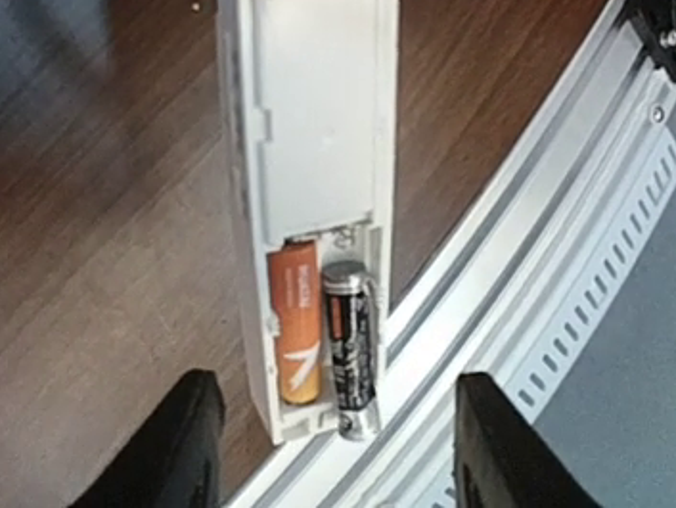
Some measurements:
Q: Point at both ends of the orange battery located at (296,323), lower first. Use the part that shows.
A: (299,403) and (294,242)
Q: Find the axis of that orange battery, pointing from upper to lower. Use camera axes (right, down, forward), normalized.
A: (-0.01, 0.83, 0.55)
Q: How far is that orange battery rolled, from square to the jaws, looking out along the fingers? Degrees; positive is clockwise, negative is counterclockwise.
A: 0
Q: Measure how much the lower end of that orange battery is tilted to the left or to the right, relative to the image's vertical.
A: 2° to the right.
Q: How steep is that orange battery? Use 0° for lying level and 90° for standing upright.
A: 17°.
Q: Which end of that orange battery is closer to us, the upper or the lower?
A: The upper end.
